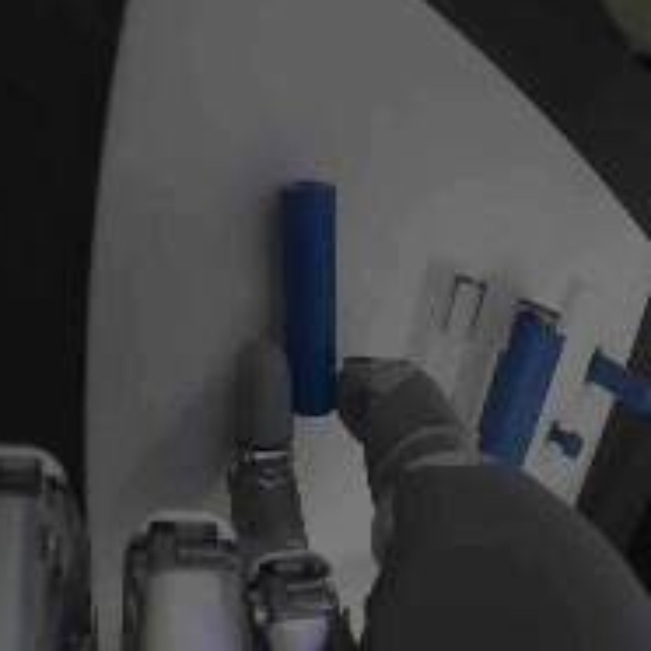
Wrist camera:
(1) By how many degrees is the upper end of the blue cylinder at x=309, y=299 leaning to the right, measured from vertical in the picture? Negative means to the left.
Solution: -2
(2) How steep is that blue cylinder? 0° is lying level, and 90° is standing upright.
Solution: 5°.
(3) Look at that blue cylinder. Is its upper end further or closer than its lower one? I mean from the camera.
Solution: Closer.
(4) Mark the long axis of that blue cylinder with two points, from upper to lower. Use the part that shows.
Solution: x=305, y=180 and x=314, y=415
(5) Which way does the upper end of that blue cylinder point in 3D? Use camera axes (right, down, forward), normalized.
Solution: (-0.03, -0.90, -0.44)
